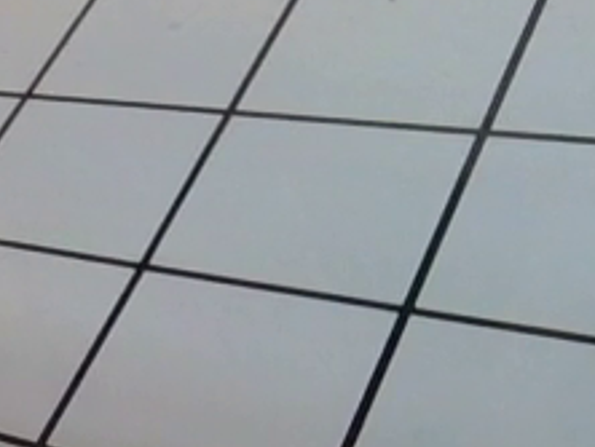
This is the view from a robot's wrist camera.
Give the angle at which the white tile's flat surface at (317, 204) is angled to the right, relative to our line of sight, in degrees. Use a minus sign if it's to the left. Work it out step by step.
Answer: Normal (right, down, forward): x=0.00, y=-0.74, z=-0.67
Result: 1
